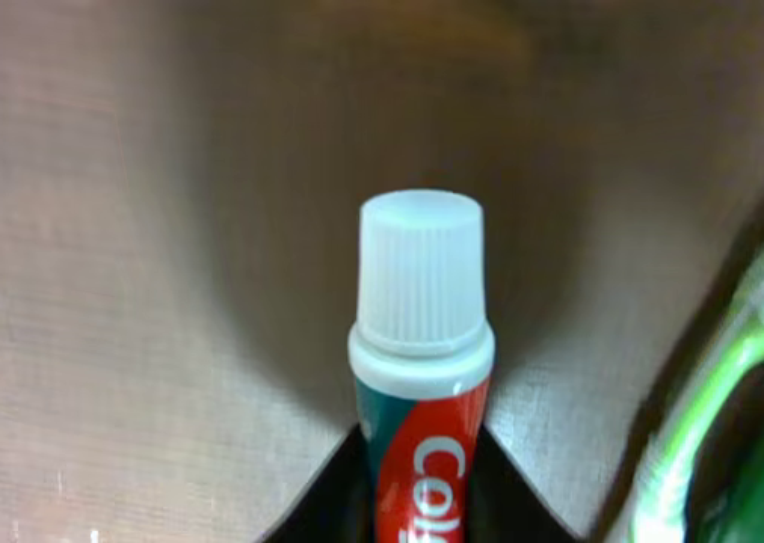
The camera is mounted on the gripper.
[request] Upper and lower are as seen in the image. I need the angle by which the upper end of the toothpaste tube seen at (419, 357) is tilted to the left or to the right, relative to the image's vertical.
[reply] 1 degree left
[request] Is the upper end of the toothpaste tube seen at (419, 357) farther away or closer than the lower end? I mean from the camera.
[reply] closer
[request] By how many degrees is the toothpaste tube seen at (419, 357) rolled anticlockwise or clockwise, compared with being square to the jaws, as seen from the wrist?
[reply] 2 degrees anticlockwise
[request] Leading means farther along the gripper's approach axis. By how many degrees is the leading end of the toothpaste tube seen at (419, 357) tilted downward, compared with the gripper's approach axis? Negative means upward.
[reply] -72
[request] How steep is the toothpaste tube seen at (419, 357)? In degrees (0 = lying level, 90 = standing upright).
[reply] 17 degrees
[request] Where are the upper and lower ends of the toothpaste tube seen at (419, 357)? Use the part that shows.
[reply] (416, 191) and (422, 542)
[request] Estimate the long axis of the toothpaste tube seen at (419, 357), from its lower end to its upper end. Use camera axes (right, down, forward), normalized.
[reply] x=-0.03, y=-0.99, z=-0.15
